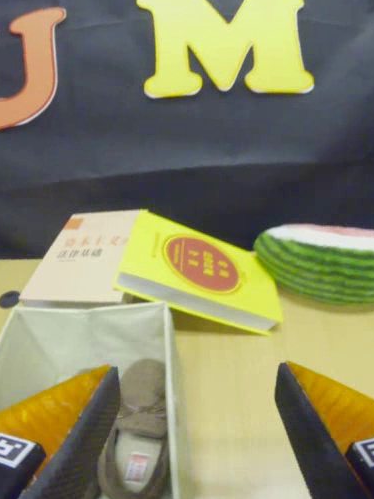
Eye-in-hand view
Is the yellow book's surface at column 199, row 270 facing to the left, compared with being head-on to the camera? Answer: No.
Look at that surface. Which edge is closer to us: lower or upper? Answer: Lower.
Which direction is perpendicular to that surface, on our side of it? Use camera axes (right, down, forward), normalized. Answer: x=0.42, y=-0.71, z=-0.56
